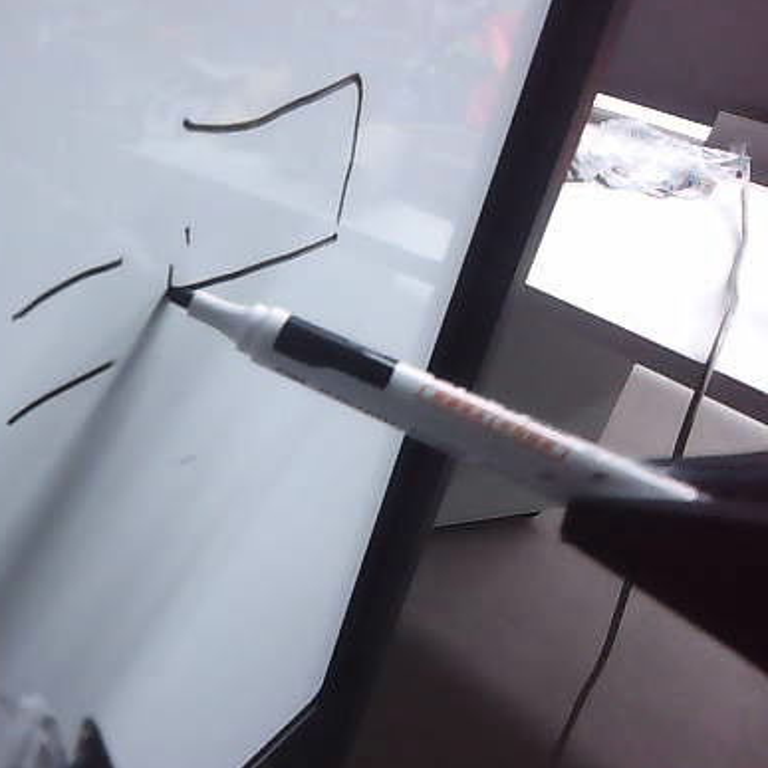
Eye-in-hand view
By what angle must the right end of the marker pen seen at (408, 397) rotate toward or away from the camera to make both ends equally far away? turn it 1° away from the camera
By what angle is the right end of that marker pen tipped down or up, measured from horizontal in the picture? 24° down
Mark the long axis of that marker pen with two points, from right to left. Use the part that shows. (689, 520) and (168, 292)
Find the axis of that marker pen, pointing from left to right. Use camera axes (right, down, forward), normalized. (0.91, 0.41, -0.05)
